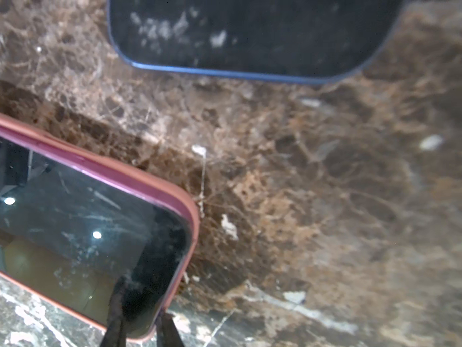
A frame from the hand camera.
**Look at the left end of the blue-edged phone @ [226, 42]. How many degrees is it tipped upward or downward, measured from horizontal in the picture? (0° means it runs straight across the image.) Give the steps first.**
Ends: left [107, 36]; right [381, 51]
Result: 3 degrees up.

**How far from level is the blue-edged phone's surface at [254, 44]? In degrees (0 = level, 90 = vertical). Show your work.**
Normal (right, down, forward): (0.08, 0.25, -0.96)
Up: (0.09, 0.25, -0.97)
Result: 0 degrees.

